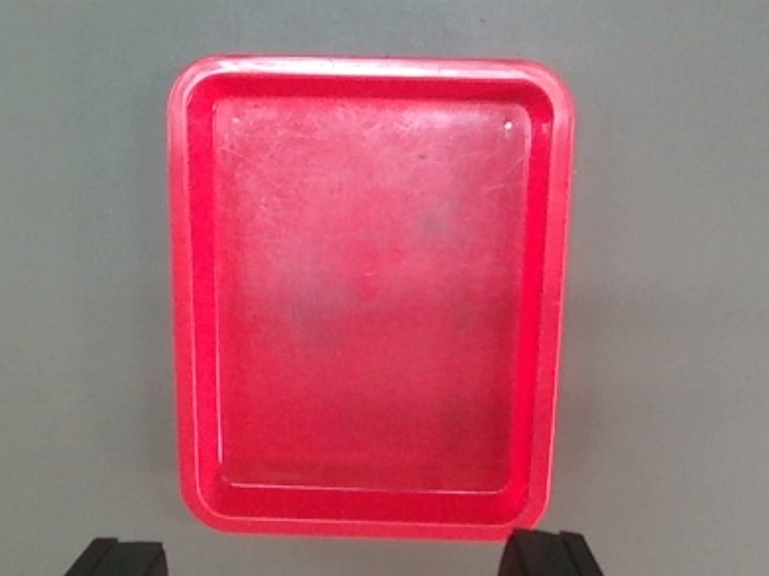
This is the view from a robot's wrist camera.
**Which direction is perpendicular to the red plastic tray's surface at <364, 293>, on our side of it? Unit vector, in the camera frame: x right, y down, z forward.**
(-0.03, 0.16, -0.99)

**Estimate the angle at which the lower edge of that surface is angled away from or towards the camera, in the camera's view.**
10 deg away

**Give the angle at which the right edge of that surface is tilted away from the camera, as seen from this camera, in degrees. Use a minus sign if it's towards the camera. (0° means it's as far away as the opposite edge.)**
-3

